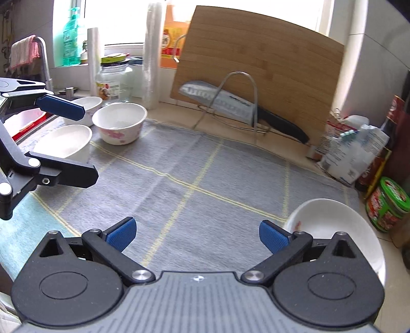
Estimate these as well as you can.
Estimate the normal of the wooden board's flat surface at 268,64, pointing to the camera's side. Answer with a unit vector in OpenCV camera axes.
x=-0.28, y=0.28, z=-0.92
